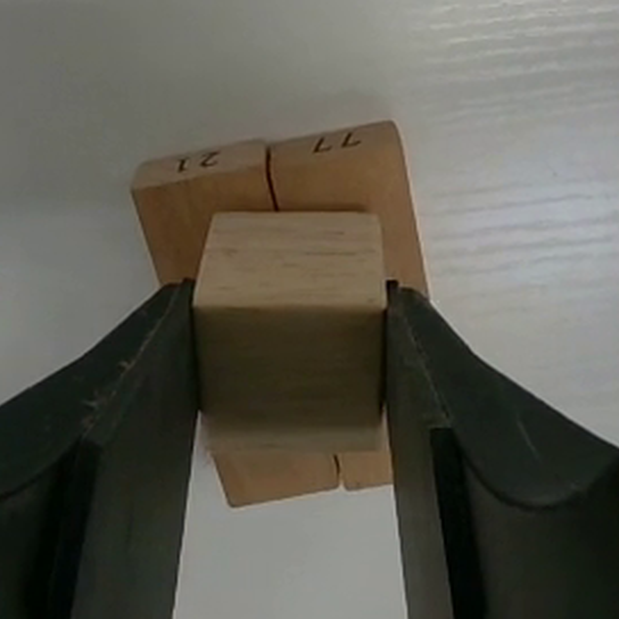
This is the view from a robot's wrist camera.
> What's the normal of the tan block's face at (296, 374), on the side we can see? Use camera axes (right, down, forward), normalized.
(-0.05, 0.51, -0.86)
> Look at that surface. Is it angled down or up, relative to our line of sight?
Down
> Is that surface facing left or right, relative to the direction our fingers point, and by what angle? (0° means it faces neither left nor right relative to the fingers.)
Left by 2°
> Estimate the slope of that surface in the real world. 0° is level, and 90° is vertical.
4°
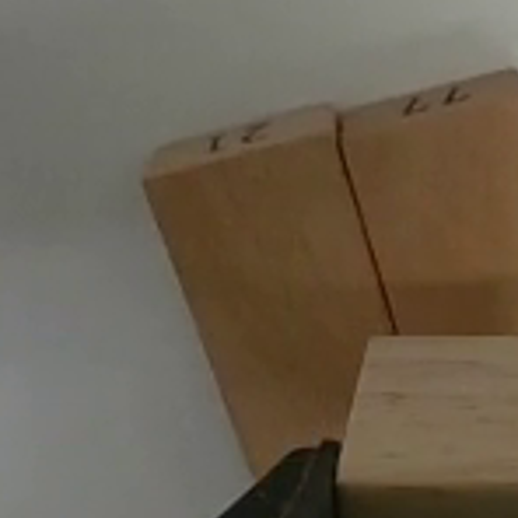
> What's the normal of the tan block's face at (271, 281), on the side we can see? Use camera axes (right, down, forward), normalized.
(-0.13, 0.32, -0.94)
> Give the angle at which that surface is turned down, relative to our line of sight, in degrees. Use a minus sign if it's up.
20
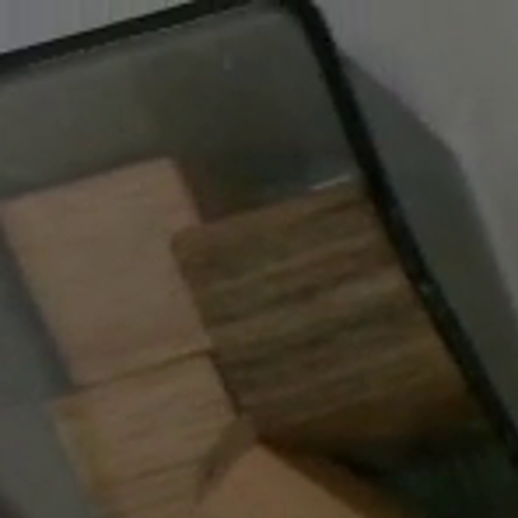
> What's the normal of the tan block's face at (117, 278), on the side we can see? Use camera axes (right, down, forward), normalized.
(-0.45, -0.11, -0.89)
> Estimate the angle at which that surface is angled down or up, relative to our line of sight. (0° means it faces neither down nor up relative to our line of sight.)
Up by 5°
